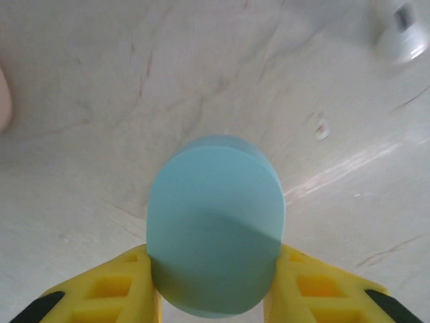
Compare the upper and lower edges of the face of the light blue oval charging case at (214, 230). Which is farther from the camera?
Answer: Lower
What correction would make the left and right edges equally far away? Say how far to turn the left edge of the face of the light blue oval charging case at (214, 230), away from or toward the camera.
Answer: Turn it toward the camera by 4°
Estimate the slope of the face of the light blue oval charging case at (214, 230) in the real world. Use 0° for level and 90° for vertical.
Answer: 2°
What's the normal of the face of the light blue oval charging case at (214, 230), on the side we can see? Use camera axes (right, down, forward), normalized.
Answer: x=-0.06, y=0.22, z=-0.97
